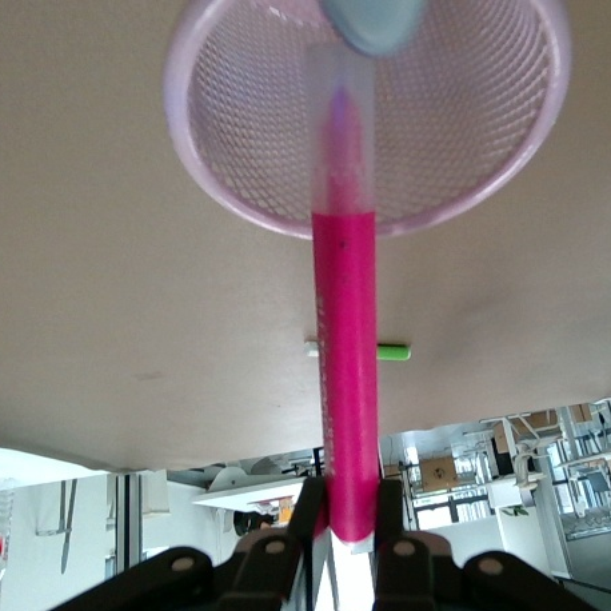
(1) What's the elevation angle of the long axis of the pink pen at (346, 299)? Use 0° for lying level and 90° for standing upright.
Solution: 49 degrees.
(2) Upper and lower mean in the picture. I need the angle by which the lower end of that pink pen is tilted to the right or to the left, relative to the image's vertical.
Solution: 2 degrees right.
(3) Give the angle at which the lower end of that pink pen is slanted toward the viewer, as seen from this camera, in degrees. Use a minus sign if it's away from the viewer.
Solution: -21
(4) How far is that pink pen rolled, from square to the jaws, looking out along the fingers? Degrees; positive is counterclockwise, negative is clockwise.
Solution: 0
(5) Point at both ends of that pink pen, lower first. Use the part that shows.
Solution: (356, 543) and (337, 44)
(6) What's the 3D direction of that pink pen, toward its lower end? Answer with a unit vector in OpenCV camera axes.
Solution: (0.06, 0.95, 0.30)
